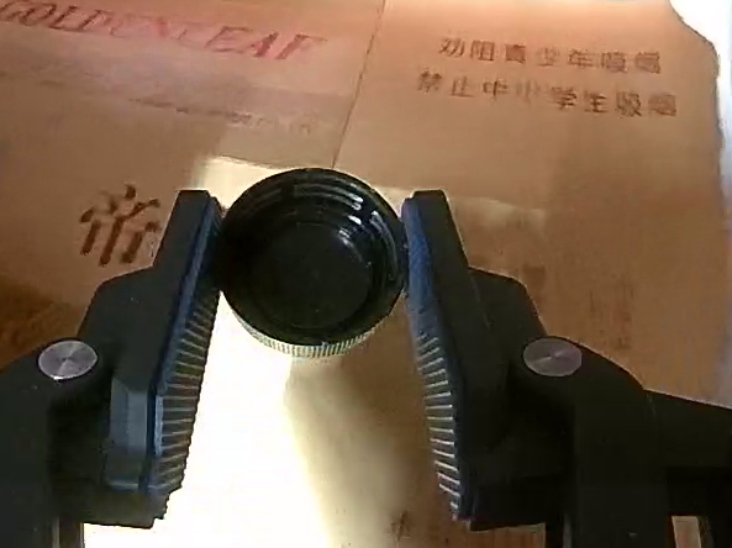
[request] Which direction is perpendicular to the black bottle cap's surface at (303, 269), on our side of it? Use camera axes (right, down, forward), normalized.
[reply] x=0.06, y=0.00, z=-1.00
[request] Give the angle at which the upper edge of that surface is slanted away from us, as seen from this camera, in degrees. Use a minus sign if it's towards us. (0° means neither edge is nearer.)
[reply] 1
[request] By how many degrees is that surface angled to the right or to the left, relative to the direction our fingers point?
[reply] 0 degrees
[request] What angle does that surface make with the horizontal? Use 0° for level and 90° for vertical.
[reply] 24 degrees
